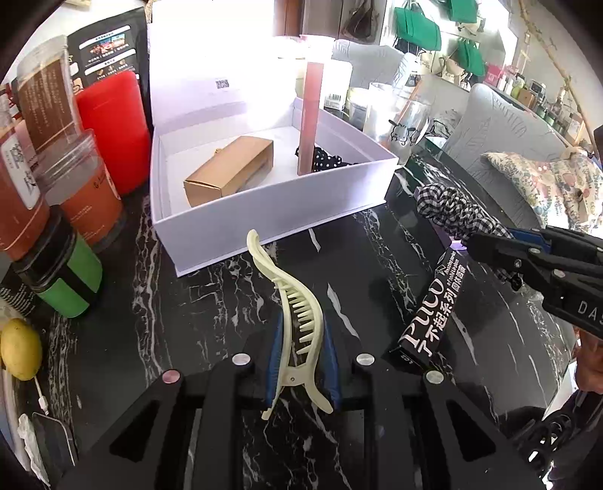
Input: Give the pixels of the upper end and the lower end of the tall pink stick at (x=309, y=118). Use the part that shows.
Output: (x=315, y=62) and (x=303, y=176)
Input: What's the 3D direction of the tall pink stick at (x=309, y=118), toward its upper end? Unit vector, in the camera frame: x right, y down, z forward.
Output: [0.08, -0.63, -0.77]
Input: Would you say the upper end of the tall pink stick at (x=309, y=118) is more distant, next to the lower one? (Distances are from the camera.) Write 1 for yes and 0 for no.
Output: 0
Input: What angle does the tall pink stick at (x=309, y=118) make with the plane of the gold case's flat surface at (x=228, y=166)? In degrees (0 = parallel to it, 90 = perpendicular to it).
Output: 88°.
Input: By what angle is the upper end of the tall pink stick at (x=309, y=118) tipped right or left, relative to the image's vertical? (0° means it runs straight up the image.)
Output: 6° right.
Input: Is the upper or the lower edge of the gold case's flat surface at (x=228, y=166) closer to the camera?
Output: Lower.
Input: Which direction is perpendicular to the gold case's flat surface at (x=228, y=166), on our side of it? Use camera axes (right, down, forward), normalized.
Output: [0.10, -0.62, -0.78]
